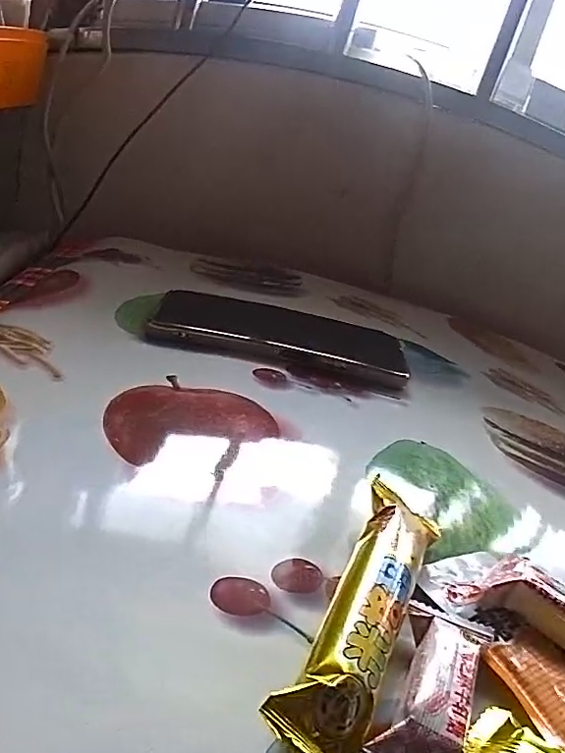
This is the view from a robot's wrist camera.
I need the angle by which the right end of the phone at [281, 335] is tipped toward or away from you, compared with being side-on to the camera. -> 1° away from me
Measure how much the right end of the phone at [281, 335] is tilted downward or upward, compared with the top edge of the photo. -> 12° downward
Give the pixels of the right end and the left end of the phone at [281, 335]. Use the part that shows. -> [413, 370] and [146, 311]
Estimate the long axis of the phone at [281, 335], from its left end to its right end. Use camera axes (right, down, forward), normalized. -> [0.97, 0.22, 0.03]
